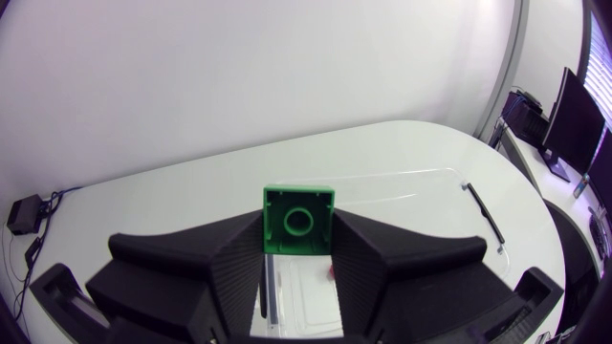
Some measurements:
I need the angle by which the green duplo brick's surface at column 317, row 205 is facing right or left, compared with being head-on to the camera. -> 6 degrees right
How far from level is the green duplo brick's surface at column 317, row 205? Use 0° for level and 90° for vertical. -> 49 degrees
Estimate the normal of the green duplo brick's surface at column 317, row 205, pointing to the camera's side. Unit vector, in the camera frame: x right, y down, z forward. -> x=0.04, y=0.07, z=-1.00
